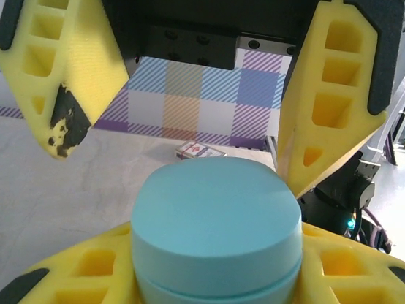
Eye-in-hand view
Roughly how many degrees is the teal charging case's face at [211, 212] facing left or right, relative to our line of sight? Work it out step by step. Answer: Normal (right, down, forward): (-0.02, -0.86, -0.51)
Result: 0°
